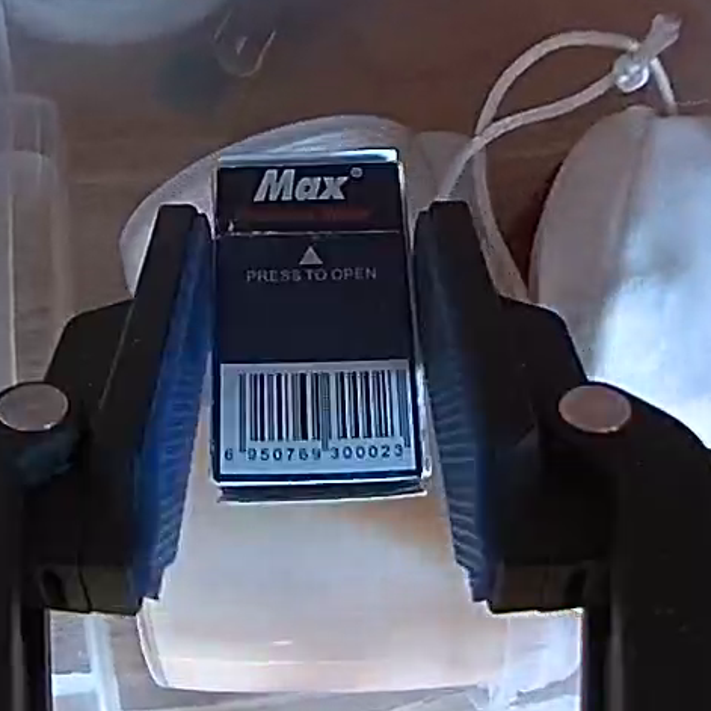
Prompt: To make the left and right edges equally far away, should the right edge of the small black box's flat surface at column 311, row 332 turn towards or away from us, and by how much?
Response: 0°.

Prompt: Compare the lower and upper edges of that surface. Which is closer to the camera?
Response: The lower edge.

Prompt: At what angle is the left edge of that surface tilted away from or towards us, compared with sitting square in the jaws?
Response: 1° away from us.

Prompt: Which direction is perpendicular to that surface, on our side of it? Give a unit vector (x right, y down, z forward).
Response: [0.04, -0.28, -0.96]

